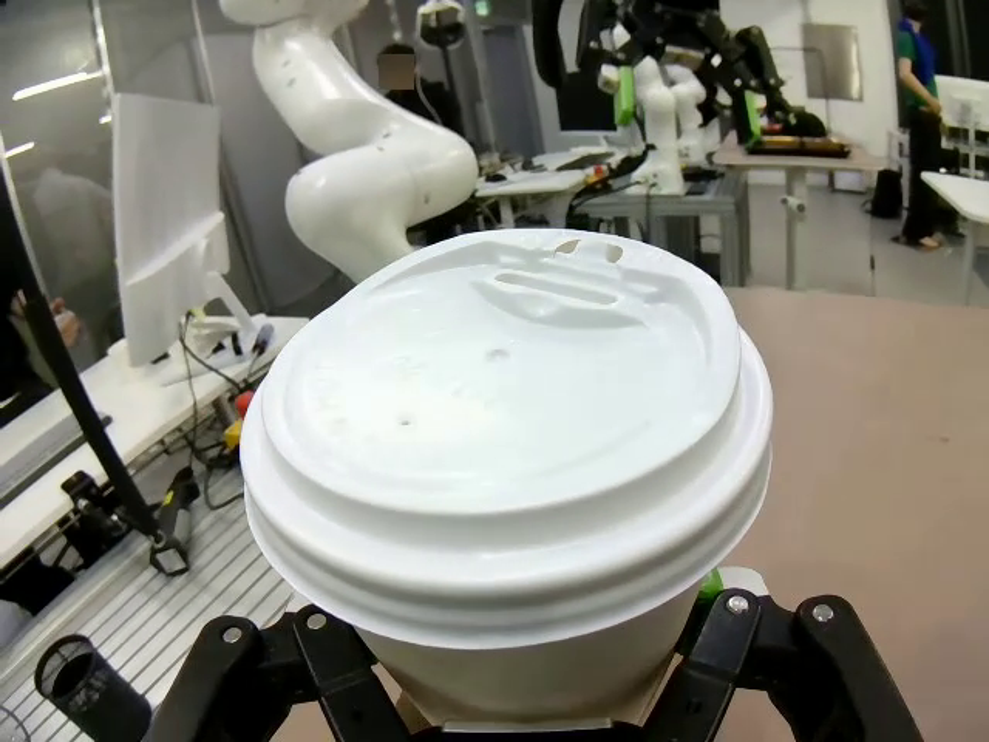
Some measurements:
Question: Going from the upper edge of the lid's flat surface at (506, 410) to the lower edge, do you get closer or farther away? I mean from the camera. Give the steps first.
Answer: Normal (right, down, forward): (-0.11, -0.79, -0.60)
Result: closer

